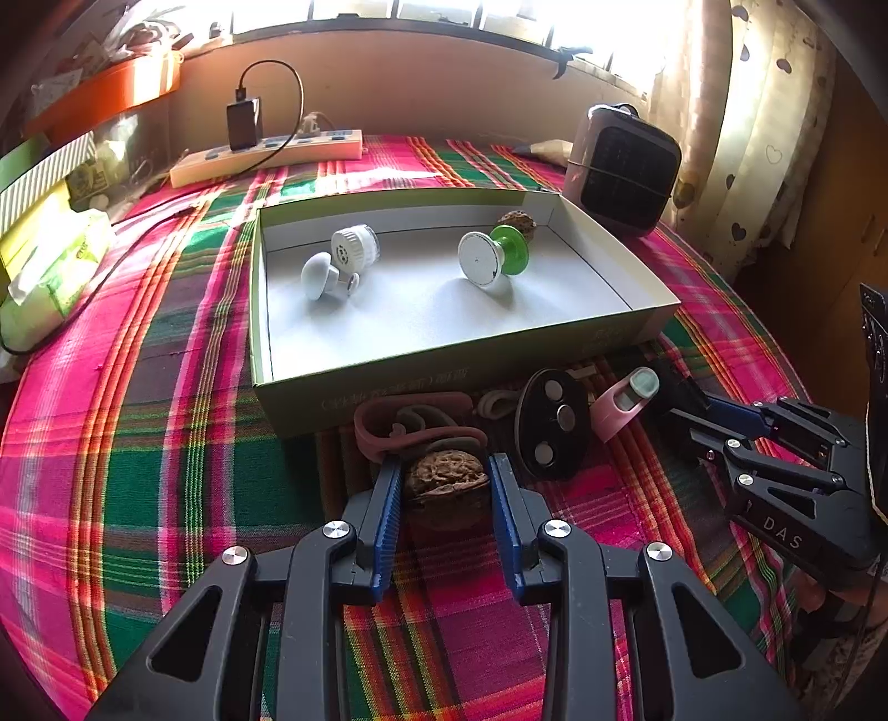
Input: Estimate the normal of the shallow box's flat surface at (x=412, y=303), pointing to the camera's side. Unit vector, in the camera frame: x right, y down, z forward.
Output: [0.16, -0.63, -0.76]
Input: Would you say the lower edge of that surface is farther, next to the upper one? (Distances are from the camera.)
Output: No.
